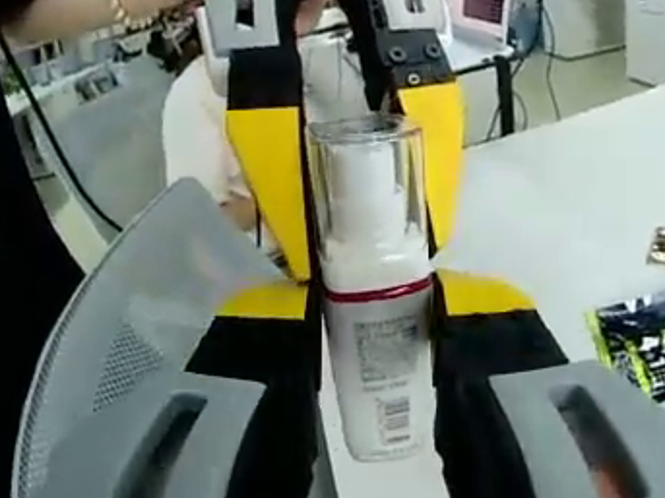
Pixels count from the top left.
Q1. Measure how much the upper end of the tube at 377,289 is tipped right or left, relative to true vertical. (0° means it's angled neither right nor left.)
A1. right by 8°

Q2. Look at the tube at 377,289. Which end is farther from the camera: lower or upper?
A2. the lower end

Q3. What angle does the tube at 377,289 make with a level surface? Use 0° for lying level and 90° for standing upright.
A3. 75°

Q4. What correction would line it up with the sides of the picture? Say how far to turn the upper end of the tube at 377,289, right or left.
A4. turn it right by 5°

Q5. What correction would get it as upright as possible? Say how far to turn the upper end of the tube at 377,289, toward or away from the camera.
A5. turn it toward the camera by 13°

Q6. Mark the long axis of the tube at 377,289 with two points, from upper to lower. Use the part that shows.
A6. 364,115 and 393,458

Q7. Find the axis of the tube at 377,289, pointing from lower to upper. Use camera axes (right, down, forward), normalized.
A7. x=-0.09, y=-0.92, z=-0.39

